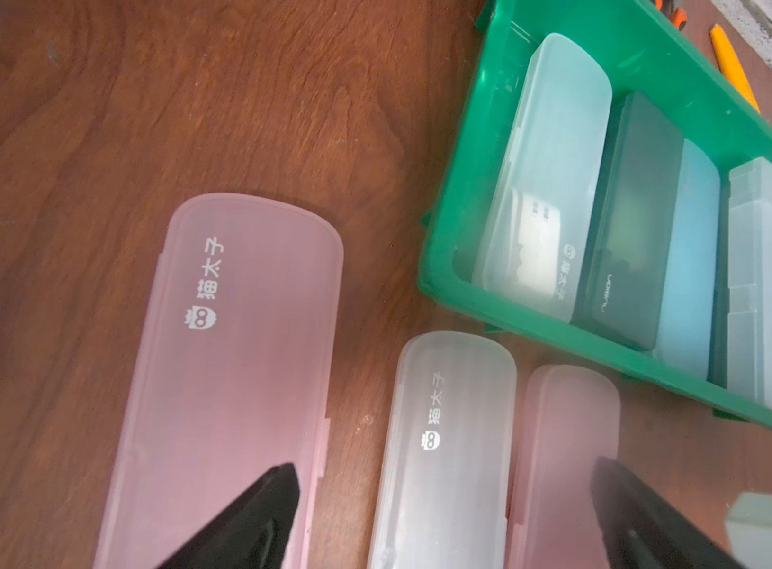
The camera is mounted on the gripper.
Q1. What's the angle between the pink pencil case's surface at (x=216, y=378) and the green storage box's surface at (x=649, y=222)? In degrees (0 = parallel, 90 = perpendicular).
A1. 5°

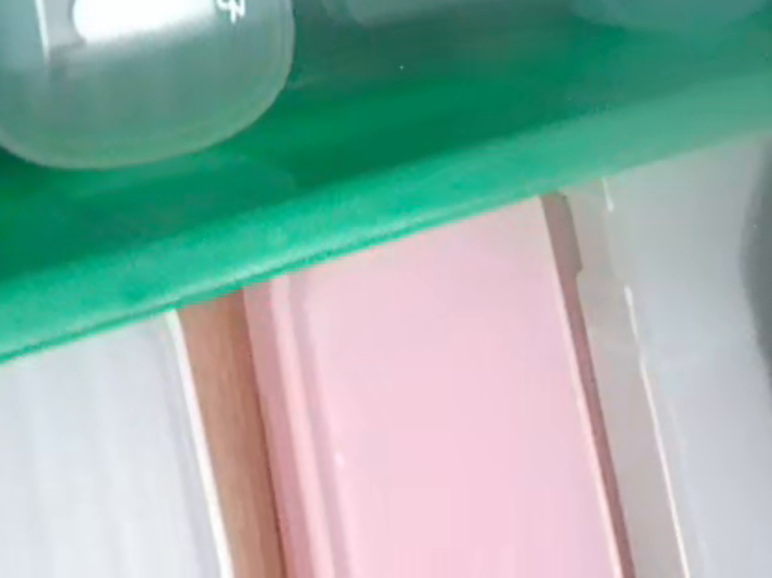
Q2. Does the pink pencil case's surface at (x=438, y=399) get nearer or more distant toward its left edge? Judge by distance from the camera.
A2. Nearer

